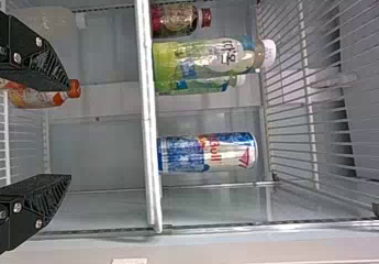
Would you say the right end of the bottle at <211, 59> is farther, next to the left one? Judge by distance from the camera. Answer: Yes.
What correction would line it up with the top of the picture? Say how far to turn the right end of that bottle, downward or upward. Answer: Turn it downward by 5 degrees.
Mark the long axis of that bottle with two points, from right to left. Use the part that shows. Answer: <276, 53> and <154, 65>
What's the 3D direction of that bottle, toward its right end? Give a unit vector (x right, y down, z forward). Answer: x=0.99, y=-0.09, z=0.12
